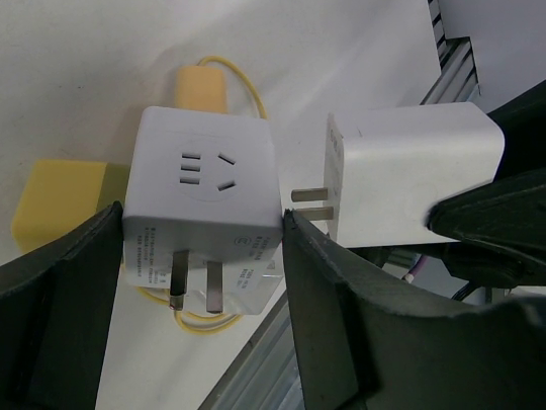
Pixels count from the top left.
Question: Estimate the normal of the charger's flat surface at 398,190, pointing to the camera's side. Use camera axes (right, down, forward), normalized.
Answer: x=0.07, y=0.64, z=-0.77

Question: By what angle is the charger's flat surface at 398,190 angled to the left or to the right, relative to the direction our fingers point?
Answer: 1 degree left

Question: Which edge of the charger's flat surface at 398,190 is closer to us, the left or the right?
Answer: left

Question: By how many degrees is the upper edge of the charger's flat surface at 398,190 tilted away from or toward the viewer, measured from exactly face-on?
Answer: 40 degrees toward

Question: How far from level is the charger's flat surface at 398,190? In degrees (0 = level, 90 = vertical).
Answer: 49 degrees

